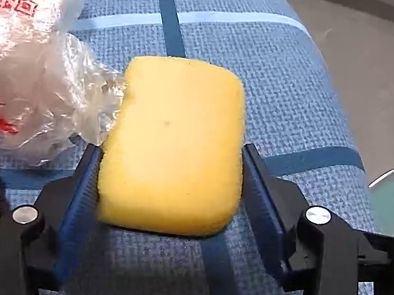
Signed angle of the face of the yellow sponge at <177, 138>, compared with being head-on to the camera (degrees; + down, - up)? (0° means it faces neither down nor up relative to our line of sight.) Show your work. Normal (right, down, forward): [0.08, -0.40, -0.91]
Result: -25
